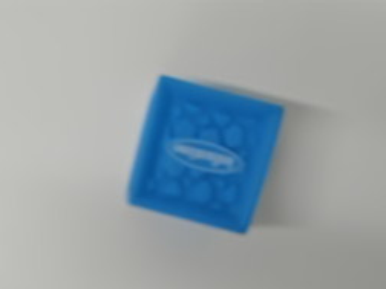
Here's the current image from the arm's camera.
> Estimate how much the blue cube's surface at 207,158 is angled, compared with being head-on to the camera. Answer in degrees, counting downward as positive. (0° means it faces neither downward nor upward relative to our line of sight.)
-1
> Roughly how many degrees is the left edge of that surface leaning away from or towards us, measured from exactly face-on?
5° towards
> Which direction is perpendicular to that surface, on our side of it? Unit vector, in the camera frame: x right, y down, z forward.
(0.07, -0.03, -1.00)
